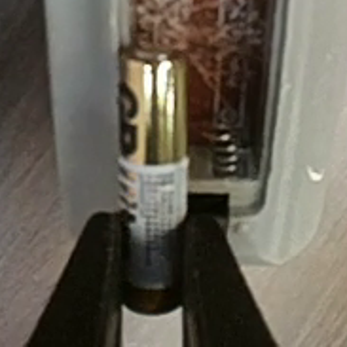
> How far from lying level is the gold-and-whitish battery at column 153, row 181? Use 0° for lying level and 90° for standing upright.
7°.
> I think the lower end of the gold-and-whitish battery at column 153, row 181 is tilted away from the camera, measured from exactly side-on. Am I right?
Yep.
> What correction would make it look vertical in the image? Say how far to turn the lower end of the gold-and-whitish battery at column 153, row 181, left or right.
0°.
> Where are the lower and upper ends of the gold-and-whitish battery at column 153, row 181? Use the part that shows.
column 153, row 311 and column 153, row 50
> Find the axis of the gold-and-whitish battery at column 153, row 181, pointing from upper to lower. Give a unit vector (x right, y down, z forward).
x=0.00, y=0.92, z=0.40
